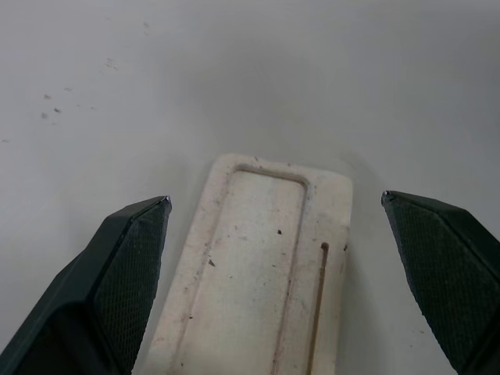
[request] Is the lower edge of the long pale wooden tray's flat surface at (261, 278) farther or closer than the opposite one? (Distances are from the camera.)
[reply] closer
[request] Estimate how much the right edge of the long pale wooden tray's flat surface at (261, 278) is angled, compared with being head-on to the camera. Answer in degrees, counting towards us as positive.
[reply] 1
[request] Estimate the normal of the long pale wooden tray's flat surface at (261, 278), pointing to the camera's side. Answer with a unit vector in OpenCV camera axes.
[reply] [-0.06, -0.46, -0.88]
